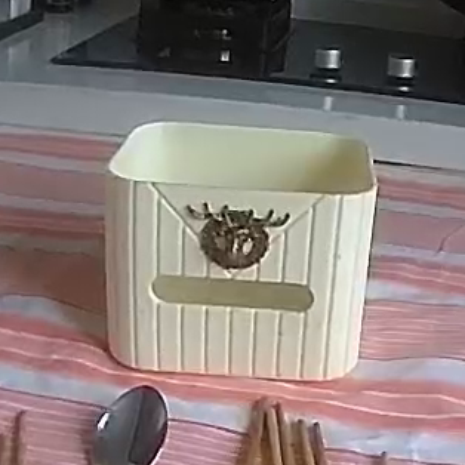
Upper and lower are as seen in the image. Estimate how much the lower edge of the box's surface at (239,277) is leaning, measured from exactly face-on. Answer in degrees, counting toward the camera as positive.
-25
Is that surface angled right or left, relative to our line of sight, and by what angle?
left by 5 degrees
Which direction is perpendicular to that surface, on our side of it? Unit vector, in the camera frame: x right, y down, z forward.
x=-0.08, y=0.38, z=-0.92
